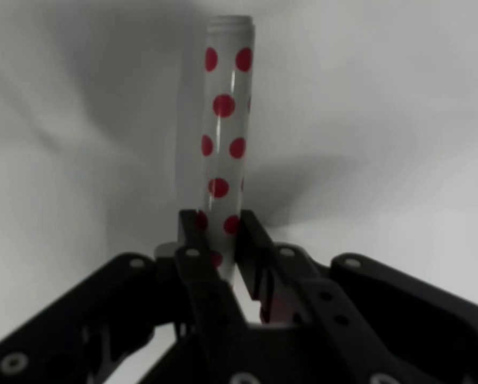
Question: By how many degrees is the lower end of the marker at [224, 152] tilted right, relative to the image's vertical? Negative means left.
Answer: -3

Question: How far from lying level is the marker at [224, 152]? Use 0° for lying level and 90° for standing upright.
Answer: 0°

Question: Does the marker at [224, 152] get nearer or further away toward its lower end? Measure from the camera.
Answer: further away

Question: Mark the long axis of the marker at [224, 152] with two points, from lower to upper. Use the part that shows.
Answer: [219, 279] and [230, 15]

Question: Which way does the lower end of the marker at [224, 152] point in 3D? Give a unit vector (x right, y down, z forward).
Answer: x=-0.05, y=0.95, z=0.32

